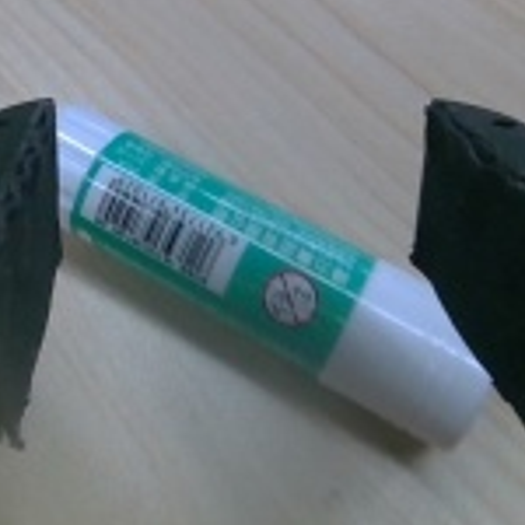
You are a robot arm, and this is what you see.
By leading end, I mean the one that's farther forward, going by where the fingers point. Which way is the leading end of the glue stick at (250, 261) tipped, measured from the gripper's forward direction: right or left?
Left
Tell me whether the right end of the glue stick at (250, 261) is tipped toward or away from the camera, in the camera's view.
Toward the camera
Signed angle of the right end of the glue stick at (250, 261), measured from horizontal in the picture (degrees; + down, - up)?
30
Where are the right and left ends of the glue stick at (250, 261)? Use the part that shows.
(485, 398) and (40, 139)
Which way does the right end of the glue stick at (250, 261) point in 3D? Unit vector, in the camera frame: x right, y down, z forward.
x=0.86, y=0.49, z=-0.13
